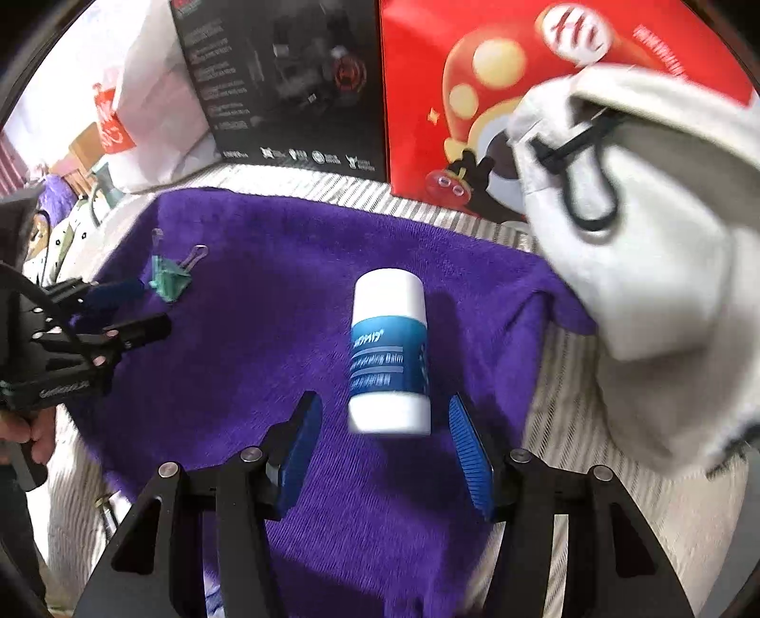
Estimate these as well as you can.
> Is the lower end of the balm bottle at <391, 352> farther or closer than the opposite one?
Closer.
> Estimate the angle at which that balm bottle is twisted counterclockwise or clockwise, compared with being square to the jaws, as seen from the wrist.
Clockwise by 2°.
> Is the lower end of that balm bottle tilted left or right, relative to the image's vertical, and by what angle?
Left by 1°.
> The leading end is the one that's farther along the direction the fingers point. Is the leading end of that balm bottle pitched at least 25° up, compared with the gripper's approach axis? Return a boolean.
True
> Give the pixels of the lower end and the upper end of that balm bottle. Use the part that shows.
<389, 436> and <392, 268>
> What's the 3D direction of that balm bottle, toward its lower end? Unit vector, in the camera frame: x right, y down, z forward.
x=-0.03, y=0.88, z=-0.48
